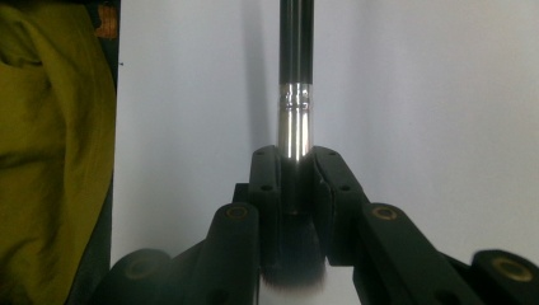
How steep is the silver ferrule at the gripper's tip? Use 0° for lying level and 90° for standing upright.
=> 20°
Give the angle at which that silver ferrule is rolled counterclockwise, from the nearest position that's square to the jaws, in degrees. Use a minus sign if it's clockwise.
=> -2
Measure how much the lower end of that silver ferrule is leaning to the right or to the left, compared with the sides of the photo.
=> 3° left
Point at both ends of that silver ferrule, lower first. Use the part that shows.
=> (x=293, y=160) and (x=297, y=83)
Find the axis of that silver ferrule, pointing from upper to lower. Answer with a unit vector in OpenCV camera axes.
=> [-0.04, 0.97, 0.22]
